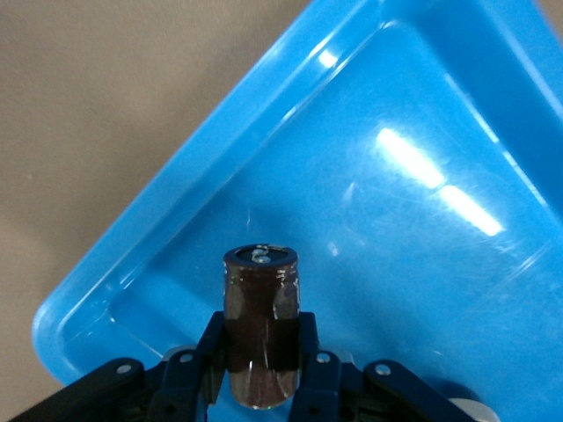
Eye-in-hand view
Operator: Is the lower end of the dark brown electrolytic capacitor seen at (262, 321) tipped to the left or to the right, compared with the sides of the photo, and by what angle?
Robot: To the right by 1 degree
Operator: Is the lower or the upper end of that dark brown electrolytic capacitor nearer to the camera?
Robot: The upper end
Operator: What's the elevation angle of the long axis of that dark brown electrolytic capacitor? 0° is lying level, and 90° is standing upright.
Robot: 10 degrees
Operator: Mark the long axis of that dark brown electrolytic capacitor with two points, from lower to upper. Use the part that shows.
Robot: (263, 408) and (261, 244)
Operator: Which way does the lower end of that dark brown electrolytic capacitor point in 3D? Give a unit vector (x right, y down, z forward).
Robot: [0.00, 0.98, 0.18]
